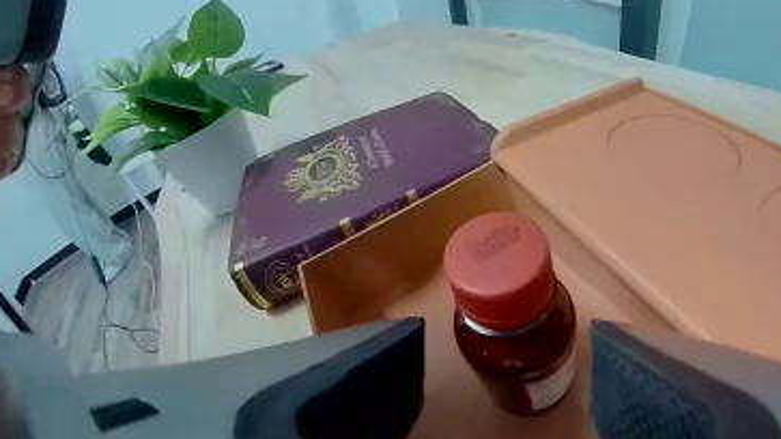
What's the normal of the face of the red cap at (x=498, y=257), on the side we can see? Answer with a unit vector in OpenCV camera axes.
[-0.33, -0.65, -0.68]

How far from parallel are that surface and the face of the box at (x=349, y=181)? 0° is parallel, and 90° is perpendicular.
4°

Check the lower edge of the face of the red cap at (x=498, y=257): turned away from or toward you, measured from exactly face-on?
toward

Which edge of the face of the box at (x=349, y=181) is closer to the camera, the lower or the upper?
the lower edge

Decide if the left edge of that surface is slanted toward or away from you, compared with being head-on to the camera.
away

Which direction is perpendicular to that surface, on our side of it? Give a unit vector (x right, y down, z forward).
[-0.31, -0.70, -0.64]

